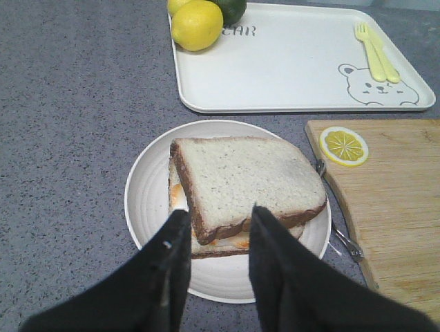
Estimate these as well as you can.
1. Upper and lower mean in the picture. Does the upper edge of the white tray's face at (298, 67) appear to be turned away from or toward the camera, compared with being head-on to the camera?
Away
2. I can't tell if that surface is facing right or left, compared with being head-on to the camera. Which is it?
Right
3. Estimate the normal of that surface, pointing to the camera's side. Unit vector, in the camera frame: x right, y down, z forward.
x=0.14, y=-0.60, z=-0.79
